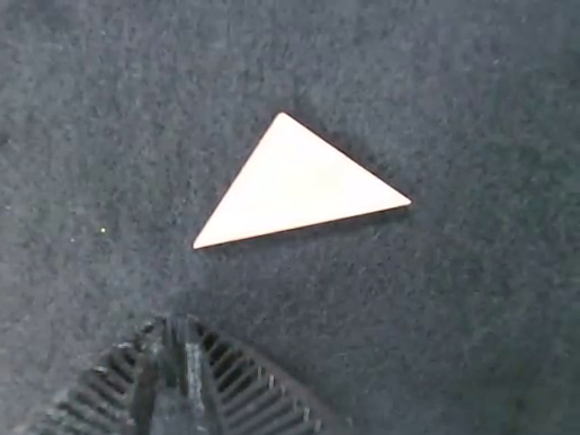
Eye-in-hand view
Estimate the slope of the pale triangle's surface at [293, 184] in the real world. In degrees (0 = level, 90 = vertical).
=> 1 deg.
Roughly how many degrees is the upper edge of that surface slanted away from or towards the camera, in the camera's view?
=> Towards by 1 deg.
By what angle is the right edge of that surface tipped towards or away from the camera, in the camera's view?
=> Away by 8 deg.
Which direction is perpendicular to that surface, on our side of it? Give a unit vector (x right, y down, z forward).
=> x=0.13, y=0.08, z=-0.99
